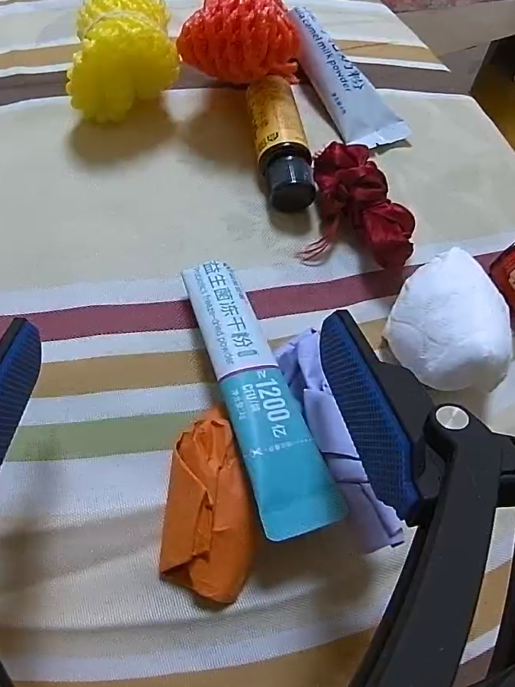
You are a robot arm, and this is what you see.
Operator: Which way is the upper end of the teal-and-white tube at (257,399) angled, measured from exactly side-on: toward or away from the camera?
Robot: away
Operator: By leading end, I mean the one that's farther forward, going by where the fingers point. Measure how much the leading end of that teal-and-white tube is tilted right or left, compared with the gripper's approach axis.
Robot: 14 deg left
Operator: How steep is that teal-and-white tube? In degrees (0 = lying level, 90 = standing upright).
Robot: 11 deg
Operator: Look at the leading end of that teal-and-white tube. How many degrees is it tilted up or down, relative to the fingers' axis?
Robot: 23 deg up
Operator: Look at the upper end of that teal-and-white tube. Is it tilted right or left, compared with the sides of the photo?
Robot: left
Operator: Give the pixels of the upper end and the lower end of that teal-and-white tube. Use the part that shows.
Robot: (205,263) and (308,532)
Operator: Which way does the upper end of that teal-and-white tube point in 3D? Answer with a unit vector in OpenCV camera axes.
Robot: x=-0.33, y=-0.79, z=0.51
